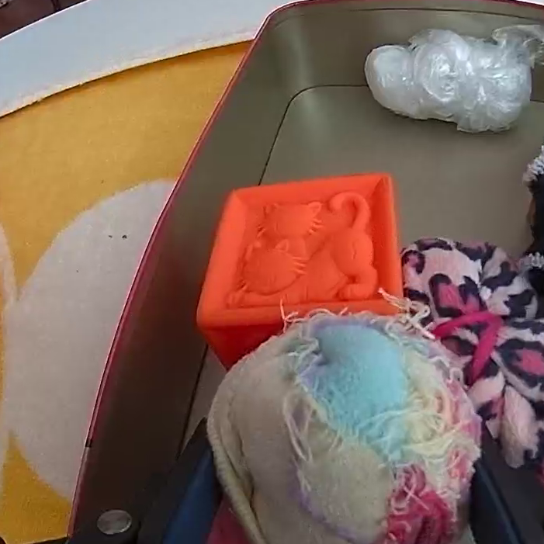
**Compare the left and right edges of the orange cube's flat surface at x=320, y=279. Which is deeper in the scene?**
the left edge

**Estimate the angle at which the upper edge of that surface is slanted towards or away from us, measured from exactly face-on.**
away from us by 35 degrees

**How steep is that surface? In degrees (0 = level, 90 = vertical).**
6 degrees

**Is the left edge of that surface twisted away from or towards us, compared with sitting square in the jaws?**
away from us

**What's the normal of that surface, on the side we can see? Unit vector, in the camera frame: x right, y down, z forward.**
[-0.27, -0.57, -0.77]

